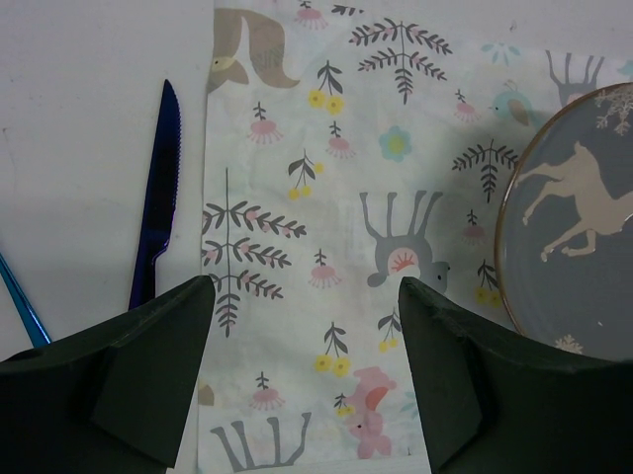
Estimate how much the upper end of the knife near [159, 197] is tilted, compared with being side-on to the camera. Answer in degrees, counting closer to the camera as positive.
-4

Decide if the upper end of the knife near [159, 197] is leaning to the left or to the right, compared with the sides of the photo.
to the right

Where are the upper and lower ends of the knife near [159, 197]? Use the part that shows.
[177, 83] and [143, 309]

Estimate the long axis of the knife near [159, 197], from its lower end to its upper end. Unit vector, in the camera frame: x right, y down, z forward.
[0.14, -0.99, 0.03]

